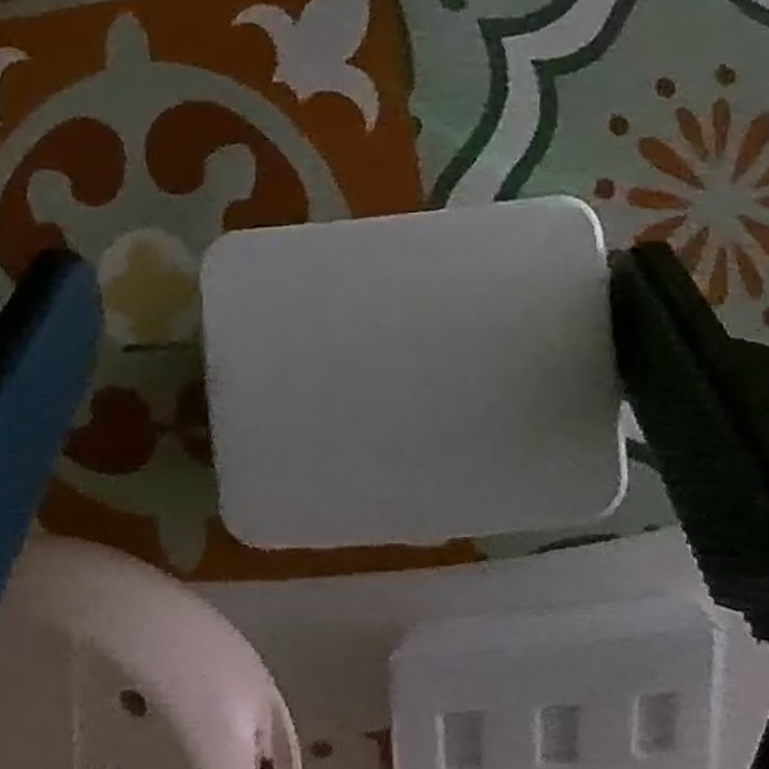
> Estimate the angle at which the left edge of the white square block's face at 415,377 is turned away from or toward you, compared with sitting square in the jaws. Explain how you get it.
Normal (right, down, forward): (-0.10, 0.13, -0.99)
Line between the fingertips: (1.00, -0.01, 0.04)
Result: away by 8 degrees
